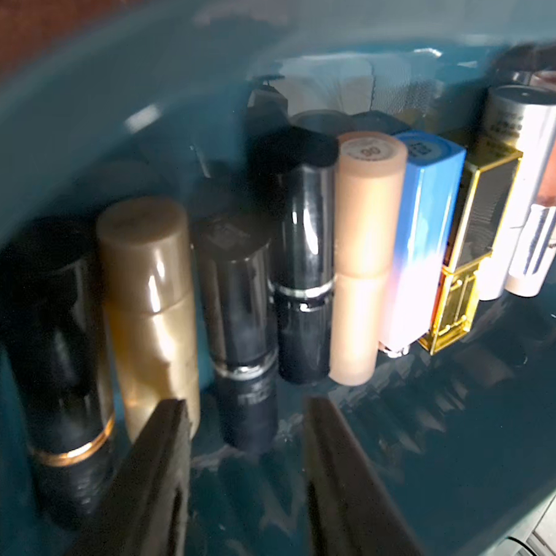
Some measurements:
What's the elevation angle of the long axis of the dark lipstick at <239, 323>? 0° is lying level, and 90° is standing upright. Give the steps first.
Ends: upper <228, 211>; lower <253, 454>
Axis, lower to upper (right, down, forward): (-0.04, -0.78, -0.62)
Up: (0.51, 0.55, -0.65)
Result: 3°.

